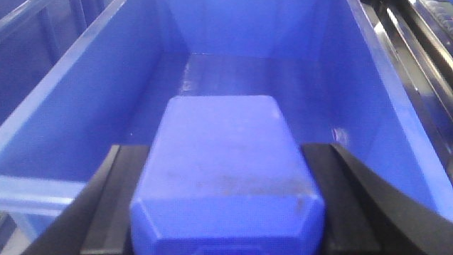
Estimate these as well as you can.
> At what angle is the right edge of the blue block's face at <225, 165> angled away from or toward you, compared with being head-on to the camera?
1° away
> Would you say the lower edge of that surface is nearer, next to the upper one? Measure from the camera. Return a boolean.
true
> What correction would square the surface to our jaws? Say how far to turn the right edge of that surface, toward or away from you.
turn it 1° away from me
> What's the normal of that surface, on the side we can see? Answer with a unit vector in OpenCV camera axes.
x=0.01, y=-0.86, z=-0.51
